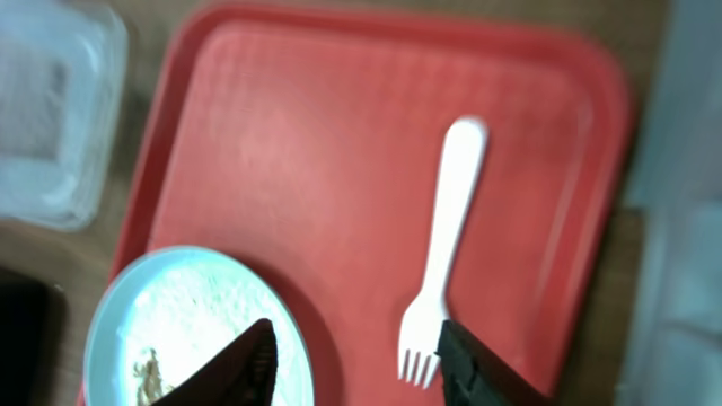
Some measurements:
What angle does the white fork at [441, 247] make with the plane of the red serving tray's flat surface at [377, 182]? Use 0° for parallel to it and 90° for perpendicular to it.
0 degrees.

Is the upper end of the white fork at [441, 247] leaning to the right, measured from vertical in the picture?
Yes.

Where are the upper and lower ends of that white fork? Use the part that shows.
[472, 117] and [407, 382]

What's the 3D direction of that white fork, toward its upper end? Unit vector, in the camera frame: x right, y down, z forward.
[0.23, -0.97, -0.01]

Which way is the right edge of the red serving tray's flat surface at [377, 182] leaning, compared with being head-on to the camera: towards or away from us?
Towards us.

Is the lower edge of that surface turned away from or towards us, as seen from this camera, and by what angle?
7 degrees towards us.

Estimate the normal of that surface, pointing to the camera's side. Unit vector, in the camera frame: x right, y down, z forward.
[-0.30, -0.06, -0.95]

